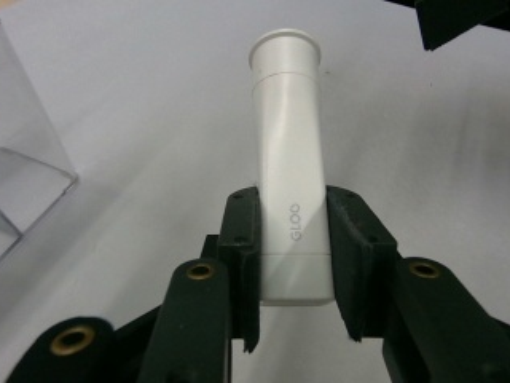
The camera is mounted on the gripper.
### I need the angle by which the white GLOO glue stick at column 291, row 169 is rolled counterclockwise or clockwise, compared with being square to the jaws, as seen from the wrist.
CCW by 2 deg.

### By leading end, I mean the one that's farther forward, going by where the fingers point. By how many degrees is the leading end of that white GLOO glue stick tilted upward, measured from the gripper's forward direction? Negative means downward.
50

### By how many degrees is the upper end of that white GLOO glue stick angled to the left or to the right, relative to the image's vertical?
Left by 3 deg.

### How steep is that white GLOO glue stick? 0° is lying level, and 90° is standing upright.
16 deg.

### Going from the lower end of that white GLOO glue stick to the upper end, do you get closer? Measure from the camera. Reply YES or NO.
NO

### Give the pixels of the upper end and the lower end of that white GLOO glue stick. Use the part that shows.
column 283, row 29 and column 298, row 304

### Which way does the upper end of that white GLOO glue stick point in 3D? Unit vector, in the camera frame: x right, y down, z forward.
x=-0.01, y=-0.93, z=0.37

